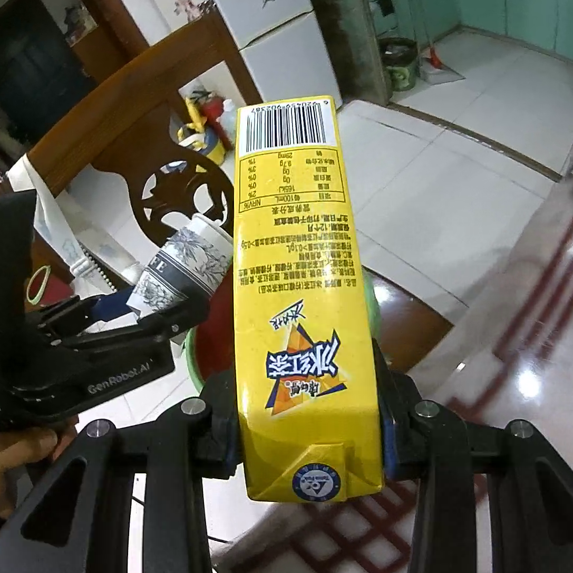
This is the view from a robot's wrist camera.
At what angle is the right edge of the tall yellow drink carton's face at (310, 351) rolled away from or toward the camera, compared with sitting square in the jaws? 1° toward
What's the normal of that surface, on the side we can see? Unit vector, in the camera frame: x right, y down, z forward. [-0.08, -0.24, -0.97]
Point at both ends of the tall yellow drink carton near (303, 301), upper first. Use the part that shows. (288, 97) and (319, 504)
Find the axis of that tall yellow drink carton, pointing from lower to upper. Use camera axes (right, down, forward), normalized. [-0.06, -0.97, 0.23]
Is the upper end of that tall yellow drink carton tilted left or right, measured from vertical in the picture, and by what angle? 4° left
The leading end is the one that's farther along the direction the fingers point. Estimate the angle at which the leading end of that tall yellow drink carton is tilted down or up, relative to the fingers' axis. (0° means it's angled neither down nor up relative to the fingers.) 58° up
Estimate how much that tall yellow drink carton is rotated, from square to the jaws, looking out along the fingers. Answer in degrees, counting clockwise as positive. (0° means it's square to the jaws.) -5
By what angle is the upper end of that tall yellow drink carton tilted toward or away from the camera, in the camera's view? 16° away
